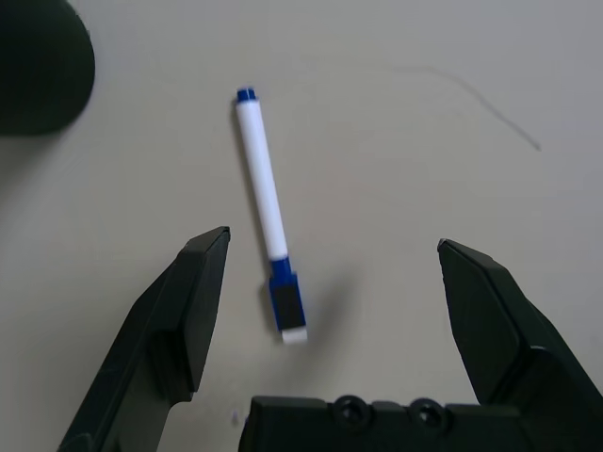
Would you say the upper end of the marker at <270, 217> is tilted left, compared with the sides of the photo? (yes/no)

Yes.

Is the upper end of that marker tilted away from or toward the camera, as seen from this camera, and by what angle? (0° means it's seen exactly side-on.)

Toward the camera by 6 degrees.

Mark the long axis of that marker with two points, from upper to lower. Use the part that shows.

<244, 87> and <295, 343>

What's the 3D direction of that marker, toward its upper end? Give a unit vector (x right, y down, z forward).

[-0.18, -0.97, -0.13]

